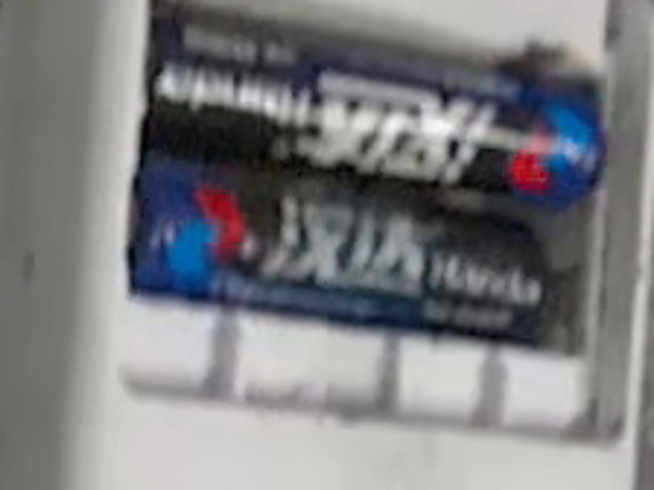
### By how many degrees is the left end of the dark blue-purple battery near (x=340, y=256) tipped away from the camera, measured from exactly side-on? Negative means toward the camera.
-39

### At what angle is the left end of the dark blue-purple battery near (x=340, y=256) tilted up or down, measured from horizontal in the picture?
10 degrees up

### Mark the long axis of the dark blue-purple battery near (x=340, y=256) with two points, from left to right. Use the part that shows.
(x=130, y=220) and (x=558, y=293)

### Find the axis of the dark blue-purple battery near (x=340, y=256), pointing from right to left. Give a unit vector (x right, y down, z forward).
(-0.78, -0.14, -0.61)

